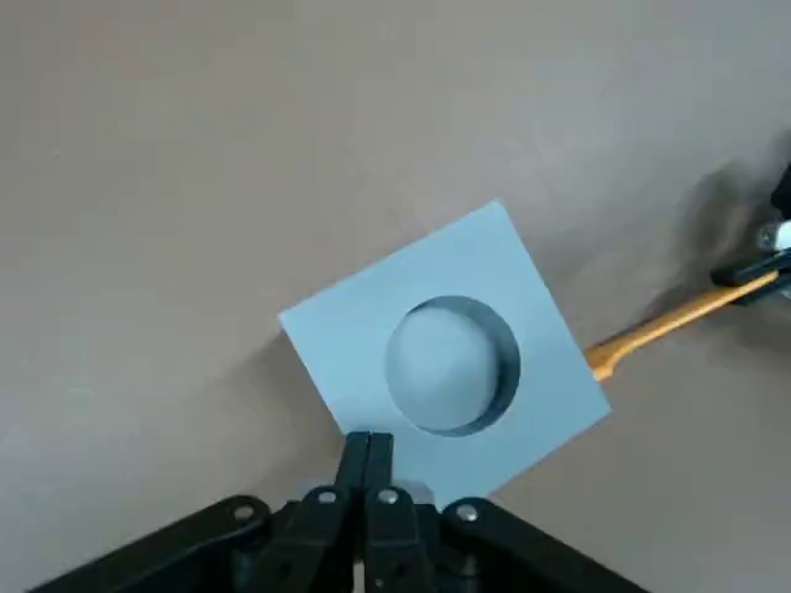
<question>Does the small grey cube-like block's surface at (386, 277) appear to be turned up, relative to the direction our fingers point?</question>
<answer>Yes.</answer>
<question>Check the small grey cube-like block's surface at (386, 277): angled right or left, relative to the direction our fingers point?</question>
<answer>Right.</answer>
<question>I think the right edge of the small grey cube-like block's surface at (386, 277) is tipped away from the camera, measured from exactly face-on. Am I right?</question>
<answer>Yes.</answer>
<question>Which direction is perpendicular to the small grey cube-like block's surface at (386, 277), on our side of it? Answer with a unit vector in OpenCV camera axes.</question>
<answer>[0.17, -0.09, -0.98]</answer>
